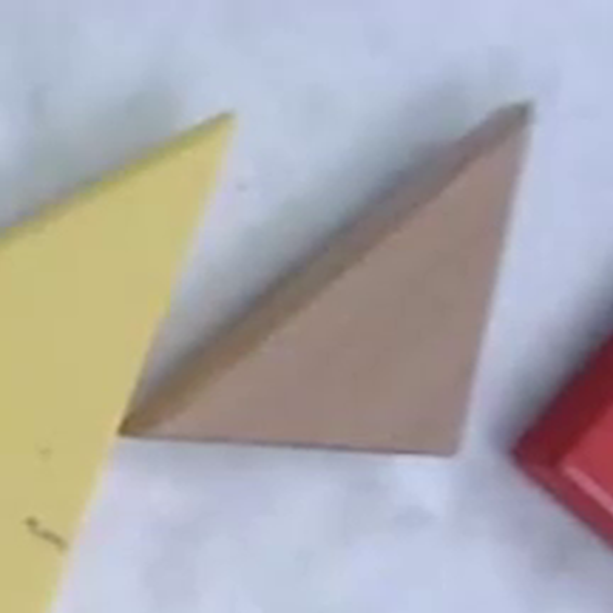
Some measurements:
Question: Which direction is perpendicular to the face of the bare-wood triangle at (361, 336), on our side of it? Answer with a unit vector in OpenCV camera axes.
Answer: [0.39, 0.03, -0.92]

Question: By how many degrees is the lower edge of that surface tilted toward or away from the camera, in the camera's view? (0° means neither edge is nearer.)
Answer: 3° away from the camera

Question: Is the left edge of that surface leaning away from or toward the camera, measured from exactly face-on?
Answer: toward the camera

